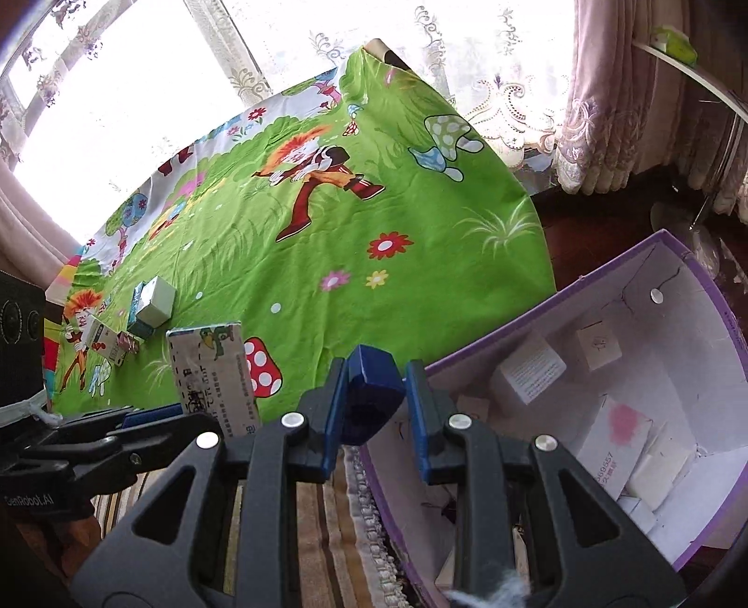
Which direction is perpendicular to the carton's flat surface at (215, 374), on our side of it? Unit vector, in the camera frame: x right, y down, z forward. (0.51, -0.06, -0.86)
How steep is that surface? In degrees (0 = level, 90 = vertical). 54 deg
